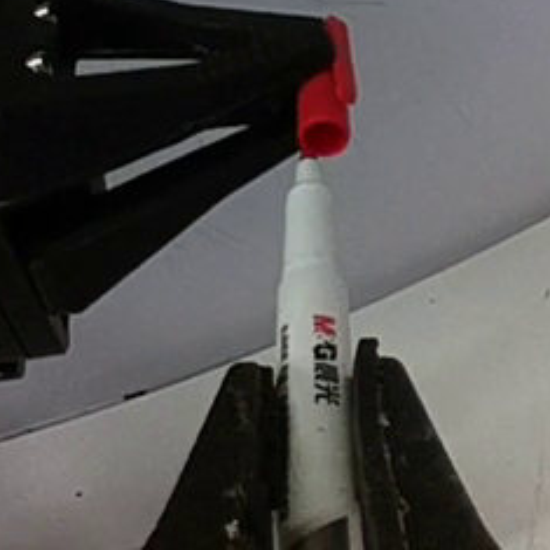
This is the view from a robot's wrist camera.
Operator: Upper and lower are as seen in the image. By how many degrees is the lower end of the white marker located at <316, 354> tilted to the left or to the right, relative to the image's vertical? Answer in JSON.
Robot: {"direction": "right", "degrees": 1}
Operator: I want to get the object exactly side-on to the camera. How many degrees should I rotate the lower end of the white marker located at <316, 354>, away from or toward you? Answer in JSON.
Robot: {"turn": "away", "degrees": 51}
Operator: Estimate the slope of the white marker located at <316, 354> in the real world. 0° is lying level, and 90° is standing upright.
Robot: 4 deg
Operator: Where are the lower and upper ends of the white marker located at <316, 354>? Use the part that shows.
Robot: <319, 549> and <313, 160>
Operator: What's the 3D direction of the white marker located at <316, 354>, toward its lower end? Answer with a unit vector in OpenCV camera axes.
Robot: (-0.04, 0.60, -0.80)
